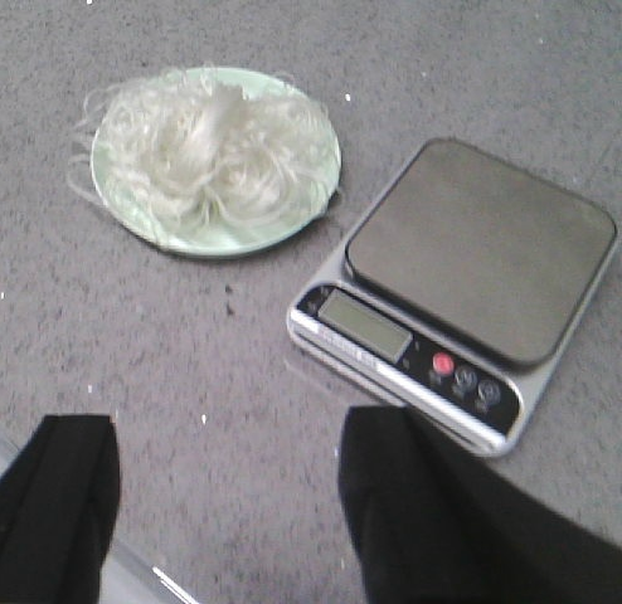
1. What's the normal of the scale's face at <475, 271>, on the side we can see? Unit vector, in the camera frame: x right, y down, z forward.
[0.13, -0.49, -0.86]
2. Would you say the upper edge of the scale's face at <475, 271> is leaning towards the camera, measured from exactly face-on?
no
